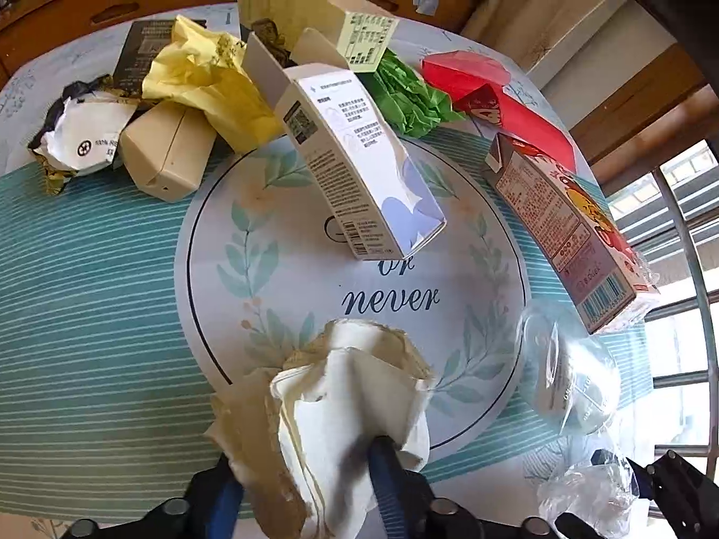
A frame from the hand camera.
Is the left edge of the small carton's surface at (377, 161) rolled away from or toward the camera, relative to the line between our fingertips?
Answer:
Toward the camera.
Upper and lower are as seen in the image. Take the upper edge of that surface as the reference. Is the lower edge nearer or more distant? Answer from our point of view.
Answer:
Nearer.
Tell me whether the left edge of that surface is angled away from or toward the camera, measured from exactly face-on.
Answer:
Toward the camera.
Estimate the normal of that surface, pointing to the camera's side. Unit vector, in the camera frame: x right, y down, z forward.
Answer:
[0.66, -0.10, -0.74]
